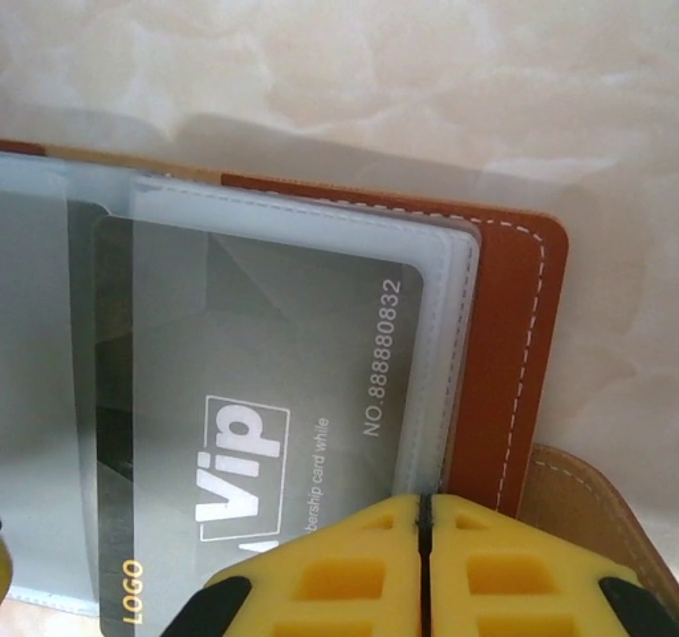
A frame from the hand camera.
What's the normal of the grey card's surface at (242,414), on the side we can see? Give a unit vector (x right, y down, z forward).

(-0.26, 0.24, -0.94)

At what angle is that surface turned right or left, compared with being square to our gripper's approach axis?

left by 7 degrees

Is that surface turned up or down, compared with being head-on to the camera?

down

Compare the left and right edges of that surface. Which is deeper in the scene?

the left edge

